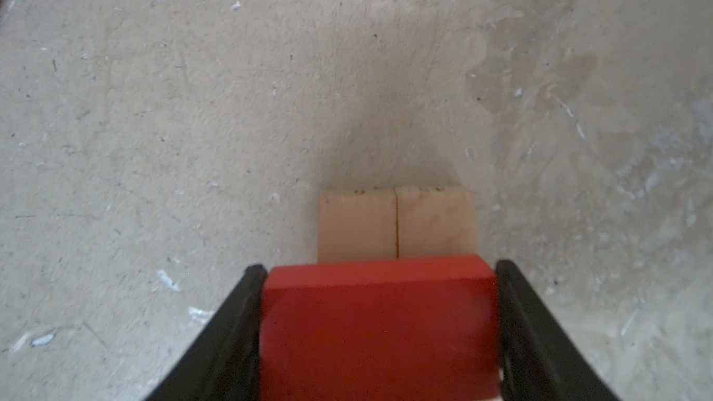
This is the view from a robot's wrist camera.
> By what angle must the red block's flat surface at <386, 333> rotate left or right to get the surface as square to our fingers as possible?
turn it 5° left
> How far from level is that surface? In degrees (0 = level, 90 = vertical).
3°
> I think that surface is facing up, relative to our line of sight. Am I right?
no
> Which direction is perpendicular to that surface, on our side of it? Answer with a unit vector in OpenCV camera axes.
[0.03, 0.18, -0.98]
